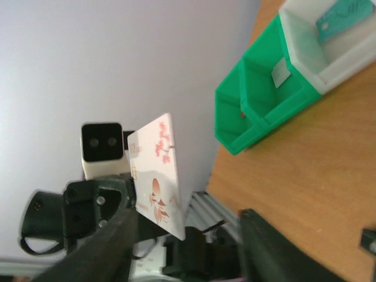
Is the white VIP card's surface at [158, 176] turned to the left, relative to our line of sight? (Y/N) Y
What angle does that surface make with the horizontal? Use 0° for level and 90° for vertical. 19 degrees
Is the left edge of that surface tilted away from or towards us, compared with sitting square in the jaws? Away from us
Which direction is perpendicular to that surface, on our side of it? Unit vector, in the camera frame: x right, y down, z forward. (-0.89, 0.07, -0.45)
